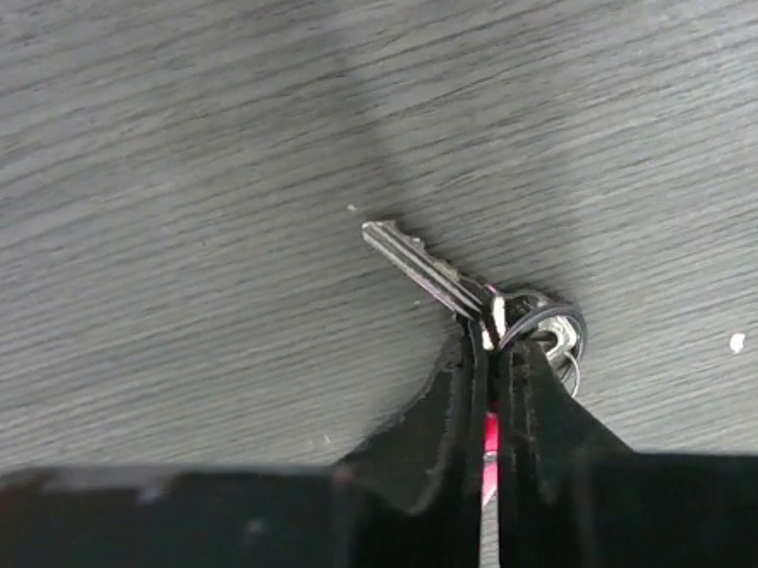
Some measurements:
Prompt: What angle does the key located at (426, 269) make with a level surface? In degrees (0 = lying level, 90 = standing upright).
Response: 6 degrees.

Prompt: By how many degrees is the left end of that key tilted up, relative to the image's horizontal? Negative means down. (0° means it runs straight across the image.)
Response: 37

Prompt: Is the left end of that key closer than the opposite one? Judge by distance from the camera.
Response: Yes.

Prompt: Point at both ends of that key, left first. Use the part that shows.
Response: (364, 222) and (487, 315)

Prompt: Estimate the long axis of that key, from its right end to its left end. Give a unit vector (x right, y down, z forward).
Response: (-0.79, -0.58, -0.17)

